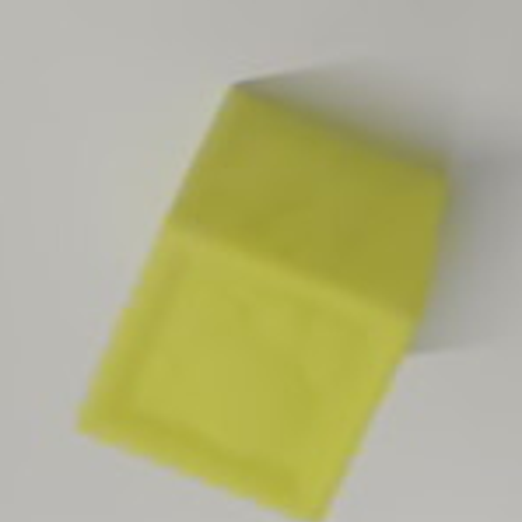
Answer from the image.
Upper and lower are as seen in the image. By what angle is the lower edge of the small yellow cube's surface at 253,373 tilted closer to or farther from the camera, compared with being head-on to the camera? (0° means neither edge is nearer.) 36 degrees farther
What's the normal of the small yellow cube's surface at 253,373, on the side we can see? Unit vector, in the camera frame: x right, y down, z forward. [-0.13, 0.54, -0.84]
